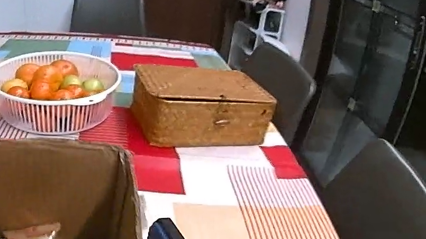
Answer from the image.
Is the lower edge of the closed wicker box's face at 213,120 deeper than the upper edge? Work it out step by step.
Normal (right, down, forward): [0.41, 0.47, -0.79]
Result: yes
